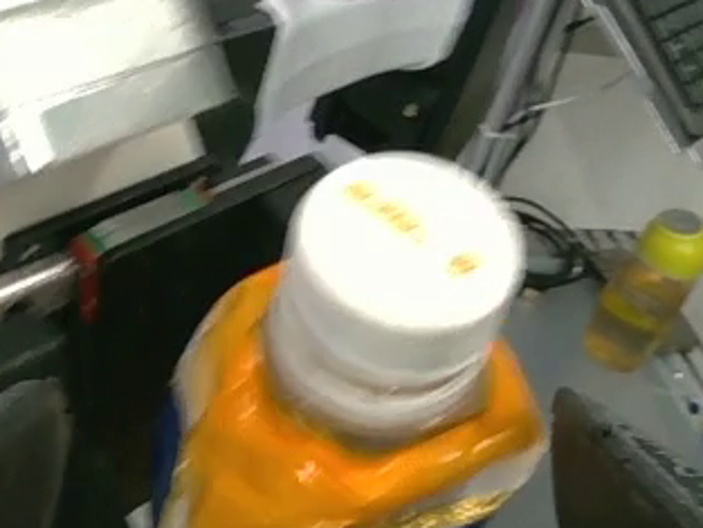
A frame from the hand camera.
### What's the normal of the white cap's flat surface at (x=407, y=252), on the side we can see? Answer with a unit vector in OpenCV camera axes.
x=0.19, y=-0.57, z=-0.80

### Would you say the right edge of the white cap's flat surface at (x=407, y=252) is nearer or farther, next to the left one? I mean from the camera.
Farther

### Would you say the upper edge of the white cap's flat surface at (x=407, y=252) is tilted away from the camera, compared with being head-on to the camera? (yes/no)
Yes

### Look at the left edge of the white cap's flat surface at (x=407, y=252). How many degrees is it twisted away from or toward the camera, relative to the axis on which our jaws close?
10 degrees toward the camera

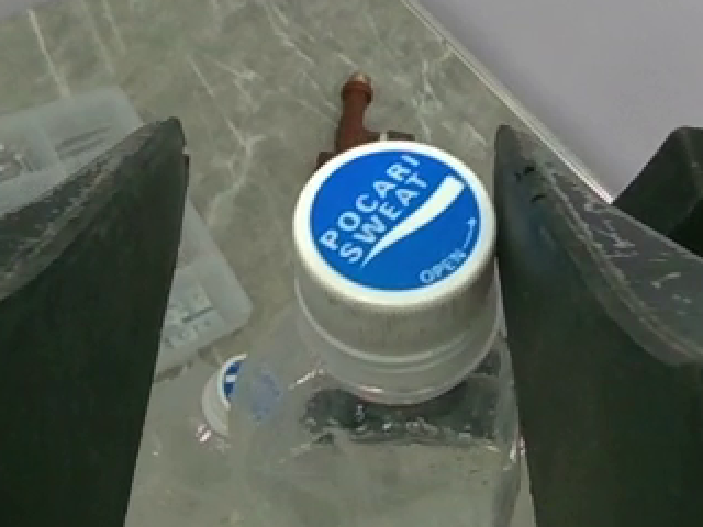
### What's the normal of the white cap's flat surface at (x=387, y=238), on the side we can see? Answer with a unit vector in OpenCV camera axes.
x=-0.08, y=-0.46, z=-0.88

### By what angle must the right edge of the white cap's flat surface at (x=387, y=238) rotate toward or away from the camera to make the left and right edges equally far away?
Turn it 3 degrees away from the camera

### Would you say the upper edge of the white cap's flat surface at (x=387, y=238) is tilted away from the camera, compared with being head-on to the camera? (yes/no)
Yes

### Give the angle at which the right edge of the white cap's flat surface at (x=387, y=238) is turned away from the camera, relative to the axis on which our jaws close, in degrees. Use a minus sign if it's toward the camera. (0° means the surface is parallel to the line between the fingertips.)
-4

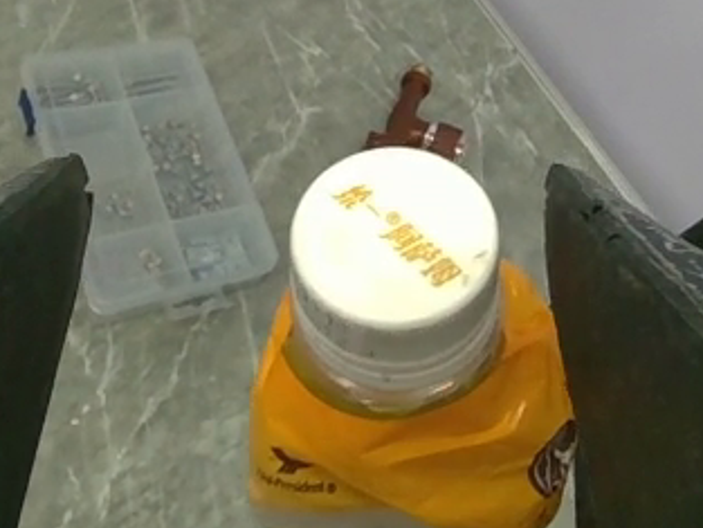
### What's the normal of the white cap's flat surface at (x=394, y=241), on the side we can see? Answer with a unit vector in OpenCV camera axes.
x=-0.06, y=-0.40, z=-0.92

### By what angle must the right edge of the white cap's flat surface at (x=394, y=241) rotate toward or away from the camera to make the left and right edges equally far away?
Turn it 1 degree away from the camera

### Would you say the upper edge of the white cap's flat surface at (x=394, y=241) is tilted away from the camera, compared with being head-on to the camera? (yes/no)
Yes

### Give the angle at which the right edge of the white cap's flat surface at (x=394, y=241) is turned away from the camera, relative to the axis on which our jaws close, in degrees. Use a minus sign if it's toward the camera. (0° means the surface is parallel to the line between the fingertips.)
-3

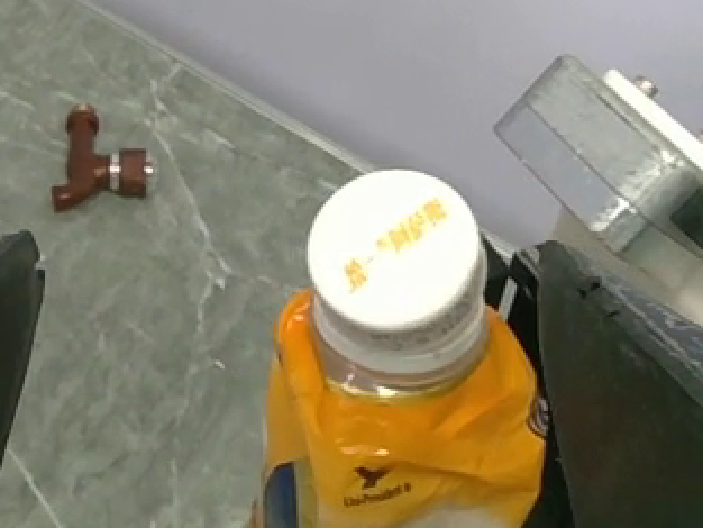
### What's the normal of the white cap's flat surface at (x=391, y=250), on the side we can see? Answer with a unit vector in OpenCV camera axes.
x=-0.10, y=-0.35, z=-0.93

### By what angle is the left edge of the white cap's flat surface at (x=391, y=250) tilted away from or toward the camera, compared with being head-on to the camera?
4 degrees away from the camera

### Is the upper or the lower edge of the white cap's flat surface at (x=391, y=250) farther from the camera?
The upper edge

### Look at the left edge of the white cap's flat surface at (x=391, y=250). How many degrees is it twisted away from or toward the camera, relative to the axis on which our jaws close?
8 degrees away from the camera

